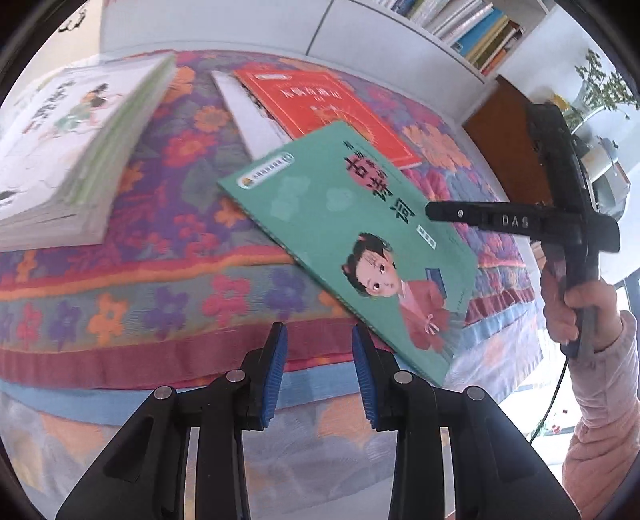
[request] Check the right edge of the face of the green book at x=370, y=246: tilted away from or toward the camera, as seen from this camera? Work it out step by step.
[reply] Normal (right, down, forward): x=0.37, y=-0.37, z=-0.86
Result: away from the camera
